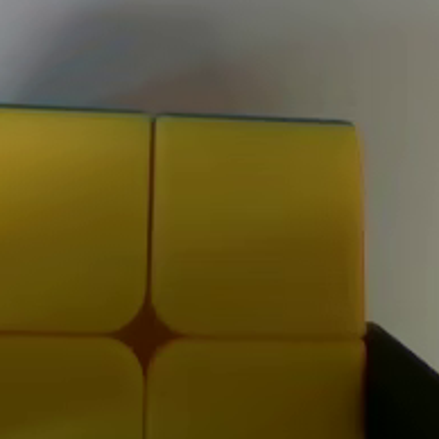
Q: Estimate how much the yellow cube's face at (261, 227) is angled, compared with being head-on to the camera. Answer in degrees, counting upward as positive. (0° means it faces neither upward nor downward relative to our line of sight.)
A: 1
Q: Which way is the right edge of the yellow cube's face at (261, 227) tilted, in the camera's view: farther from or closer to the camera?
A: Farther
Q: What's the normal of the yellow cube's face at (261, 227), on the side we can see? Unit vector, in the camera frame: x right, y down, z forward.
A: (0.20, -0.03, -0.98)
